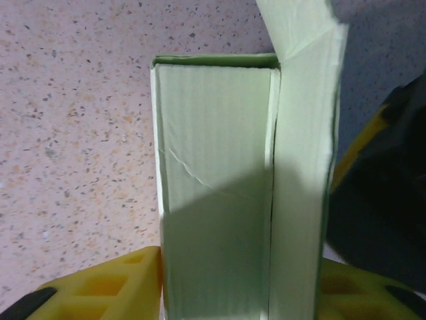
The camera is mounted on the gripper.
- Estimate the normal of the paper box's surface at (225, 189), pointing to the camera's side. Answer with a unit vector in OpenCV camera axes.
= [0.05, 0.16, -0.99]
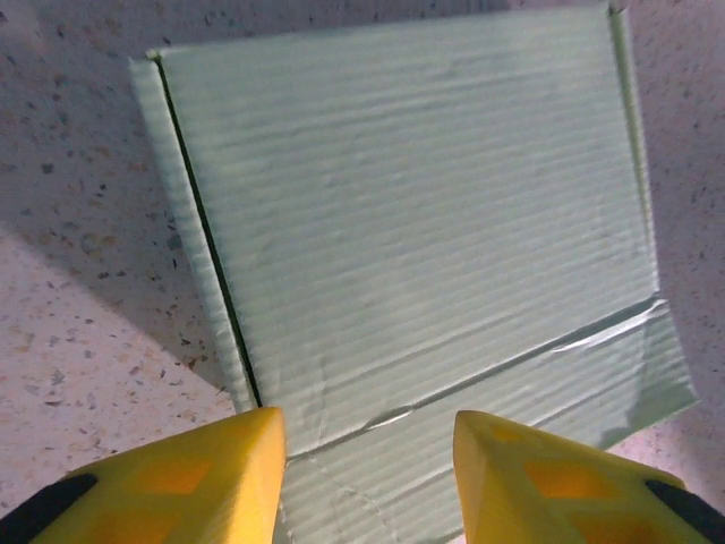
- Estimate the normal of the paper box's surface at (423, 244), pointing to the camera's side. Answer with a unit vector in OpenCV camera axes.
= [0.36, 0.04, -0.93]
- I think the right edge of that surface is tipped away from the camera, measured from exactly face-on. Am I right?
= Yes
